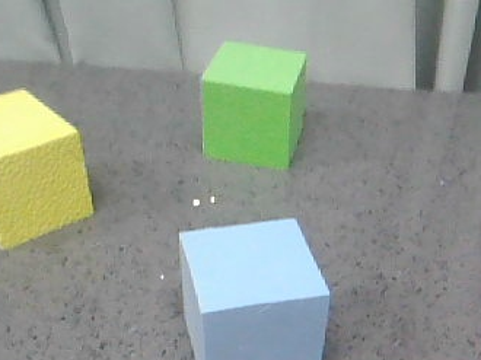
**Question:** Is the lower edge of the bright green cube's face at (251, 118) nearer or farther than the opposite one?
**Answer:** farther

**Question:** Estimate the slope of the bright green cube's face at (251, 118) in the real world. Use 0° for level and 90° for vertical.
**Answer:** 89°

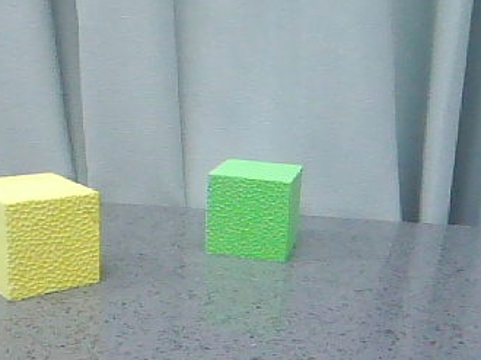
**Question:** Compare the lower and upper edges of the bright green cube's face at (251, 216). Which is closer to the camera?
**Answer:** the upper edge

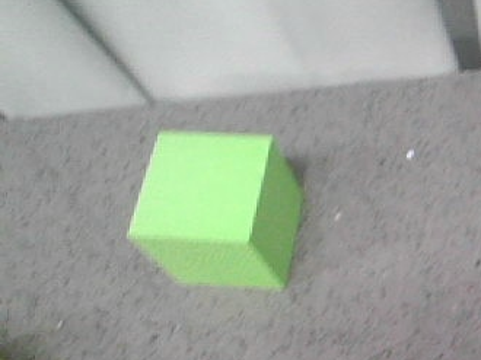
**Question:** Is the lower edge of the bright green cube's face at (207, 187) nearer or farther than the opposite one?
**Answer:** nearer

